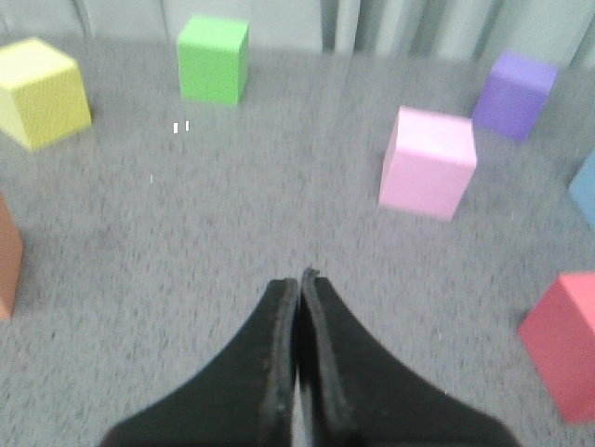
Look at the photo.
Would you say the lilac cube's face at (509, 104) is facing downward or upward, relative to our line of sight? Downward.
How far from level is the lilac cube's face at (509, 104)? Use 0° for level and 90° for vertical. 90°.
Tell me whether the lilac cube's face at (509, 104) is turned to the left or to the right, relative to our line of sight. To the left.
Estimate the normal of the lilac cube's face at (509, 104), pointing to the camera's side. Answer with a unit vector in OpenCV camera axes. [-0.52, 0.57, -0.63]
